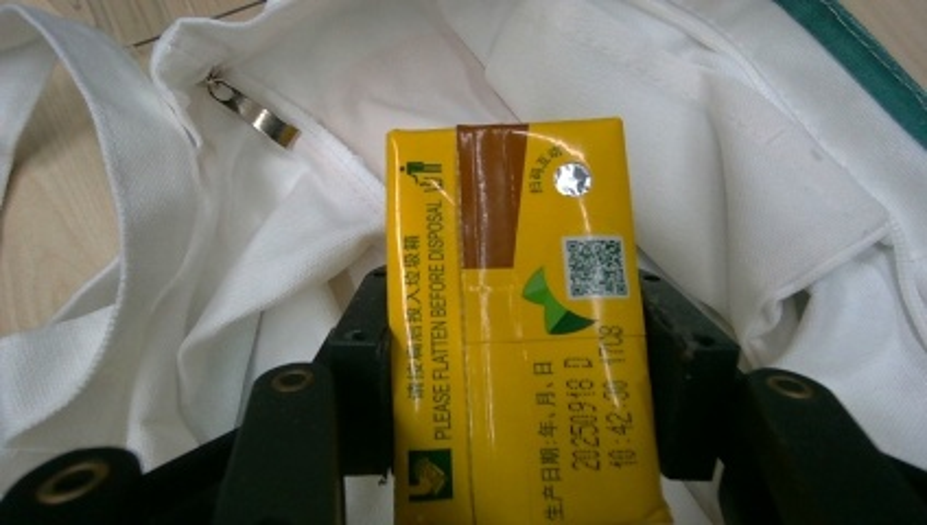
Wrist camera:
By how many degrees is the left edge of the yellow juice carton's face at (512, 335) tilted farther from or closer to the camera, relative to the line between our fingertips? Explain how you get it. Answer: Normal (right, down, forward): (-0.04, -0.16, -0.99)
Line between the fingertips: (1.00, 0.01, 0.01)
Result: farther by 3°
